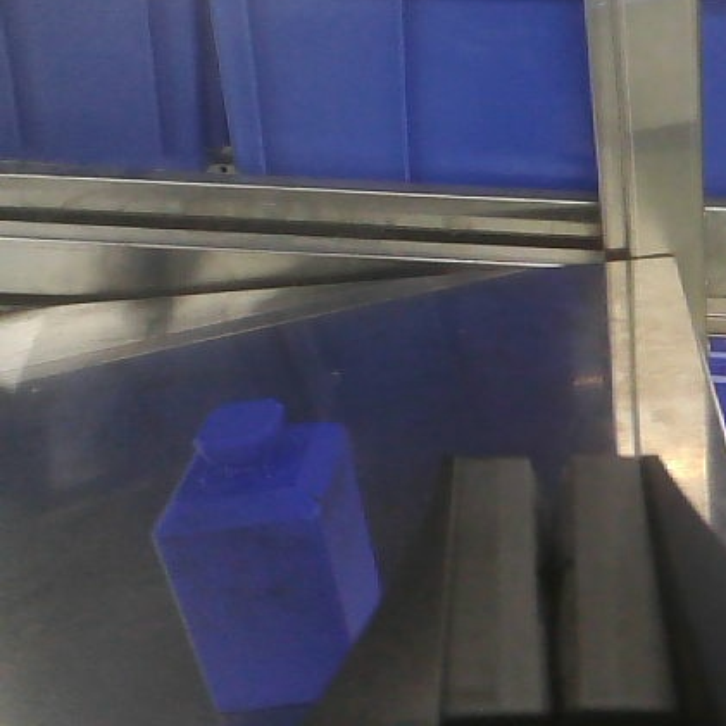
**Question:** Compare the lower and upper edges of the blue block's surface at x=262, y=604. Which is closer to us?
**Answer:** Upper

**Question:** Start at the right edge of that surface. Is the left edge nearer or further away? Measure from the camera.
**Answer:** Further away

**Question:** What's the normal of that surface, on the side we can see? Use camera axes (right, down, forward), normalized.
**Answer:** (-0.17, 0.45, -0.87)

